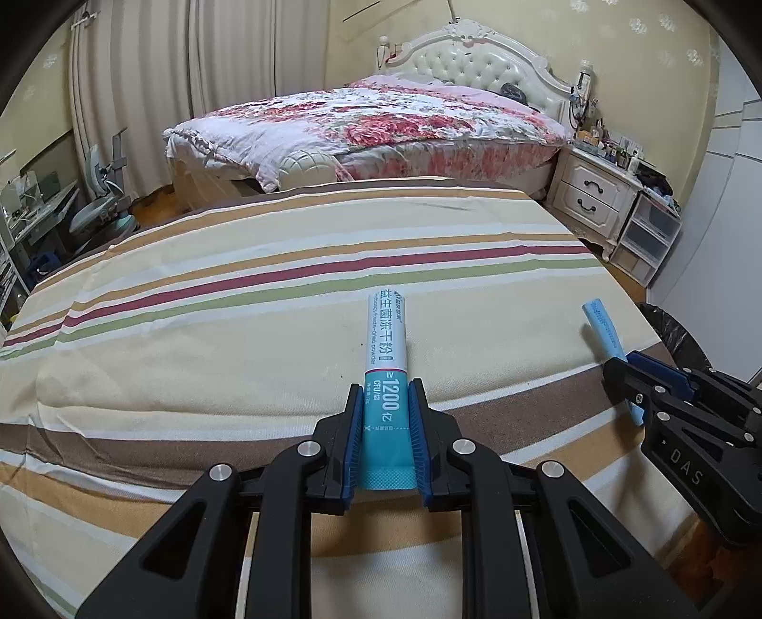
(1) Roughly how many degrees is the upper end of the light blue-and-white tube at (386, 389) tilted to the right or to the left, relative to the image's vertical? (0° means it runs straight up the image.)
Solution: 0 degrees
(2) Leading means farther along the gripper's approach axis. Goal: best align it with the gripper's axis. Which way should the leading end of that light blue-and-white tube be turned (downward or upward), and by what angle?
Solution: turn it downward by 35 degrees
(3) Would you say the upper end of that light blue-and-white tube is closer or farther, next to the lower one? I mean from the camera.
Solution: farther
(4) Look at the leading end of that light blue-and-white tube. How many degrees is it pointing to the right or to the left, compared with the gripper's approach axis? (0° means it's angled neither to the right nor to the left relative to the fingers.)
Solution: to the right by 1 degree
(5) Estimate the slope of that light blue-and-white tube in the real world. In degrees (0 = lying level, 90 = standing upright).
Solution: 1 degree
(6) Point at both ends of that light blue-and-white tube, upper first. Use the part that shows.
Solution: (386, 288) and (386, 489)
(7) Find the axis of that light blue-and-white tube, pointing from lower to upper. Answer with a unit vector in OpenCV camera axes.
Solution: x=0.01, y=-0.75, z=0.66
